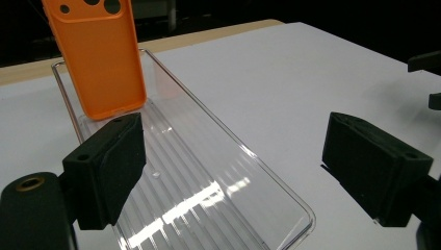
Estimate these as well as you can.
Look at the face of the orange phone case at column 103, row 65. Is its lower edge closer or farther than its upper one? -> Farther
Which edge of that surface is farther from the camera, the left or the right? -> Right
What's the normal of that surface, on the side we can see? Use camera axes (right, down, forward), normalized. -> (0.59, 0.48, -0.65)
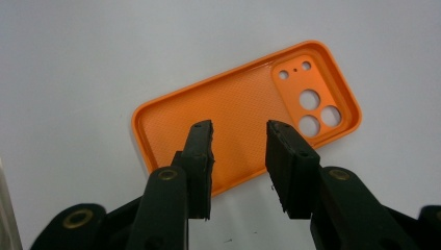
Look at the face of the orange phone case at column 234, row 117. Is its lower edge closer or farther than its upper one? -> Closer
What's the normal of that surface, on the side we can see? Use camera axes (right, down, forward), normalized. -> (0.08, -0.16, -0.98)
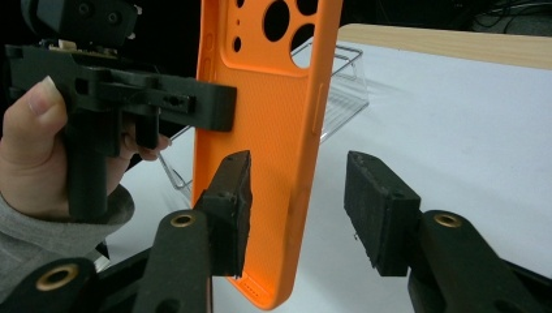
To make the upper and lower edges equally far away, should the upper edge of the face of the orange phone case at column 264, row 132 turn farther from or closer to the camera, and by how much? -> Turn it 2° farther from the camera
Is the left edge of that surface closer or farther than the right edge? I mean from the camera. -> Farther
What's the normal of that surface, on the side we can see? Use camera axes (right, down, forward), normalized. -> (-0.65, 0.09, -0.75)
